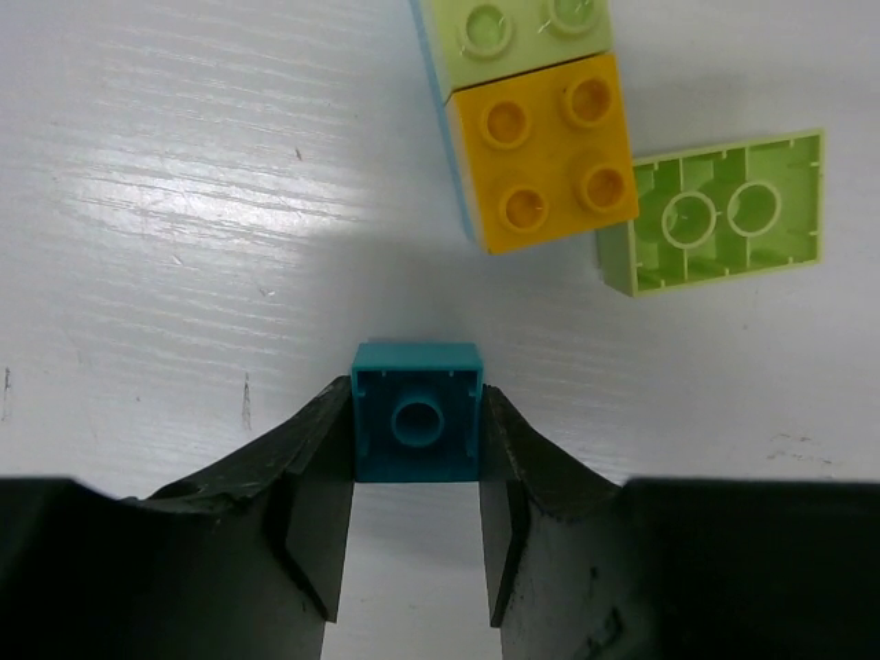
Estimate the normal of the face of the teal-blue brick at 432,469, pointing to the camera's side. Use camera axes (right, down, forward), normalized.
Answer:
(0.06, 0.10, -0.99)
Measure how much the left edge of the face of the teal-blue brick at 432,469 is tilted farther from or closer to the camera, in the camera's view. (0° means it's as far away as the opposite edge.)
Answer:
3 degrees closer
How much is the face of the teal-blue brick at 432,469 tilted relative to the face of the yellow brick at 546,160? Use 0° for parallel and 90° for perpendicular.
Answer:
11 degrees
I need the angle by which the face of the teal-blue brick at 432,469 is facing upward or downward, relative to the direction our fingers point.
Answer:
44 degrees up
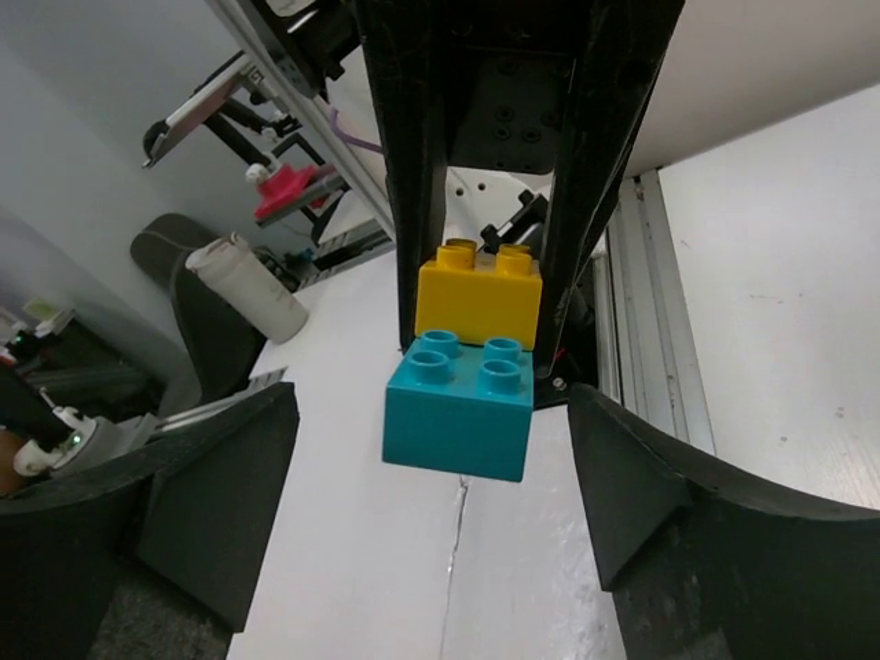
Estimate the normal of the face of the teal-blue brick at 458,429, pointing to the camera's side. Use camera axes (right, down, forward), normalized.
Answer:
(-0.16, 0.26, -0.95)
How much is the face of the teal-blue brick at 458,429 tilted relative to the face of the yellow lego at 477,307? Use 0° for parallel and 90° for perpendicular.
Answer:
0 degrees
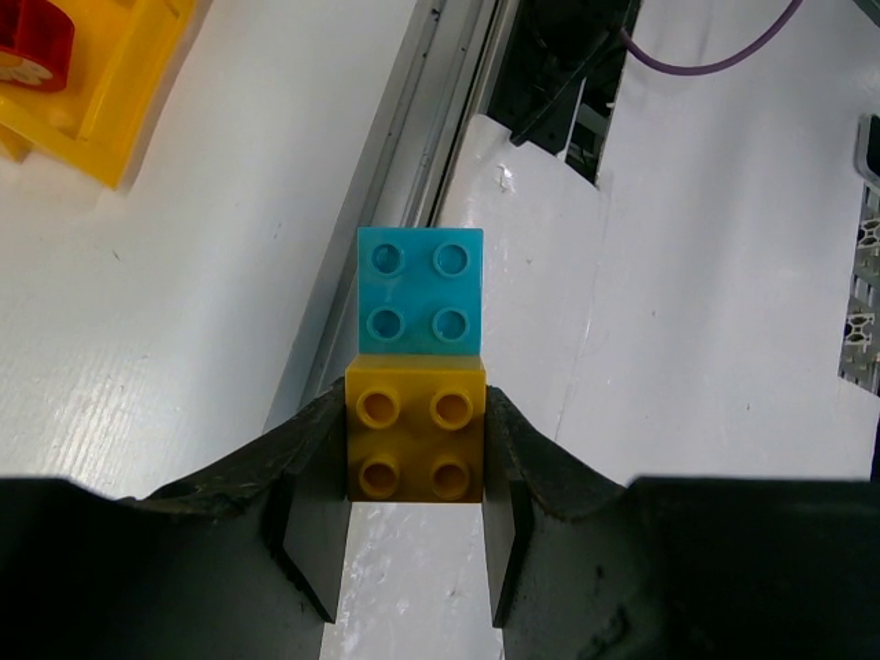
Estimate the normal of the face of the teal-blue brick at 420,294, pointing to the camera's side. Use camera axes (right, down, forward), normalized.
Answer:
(-0.01, 0.00, -1.00)
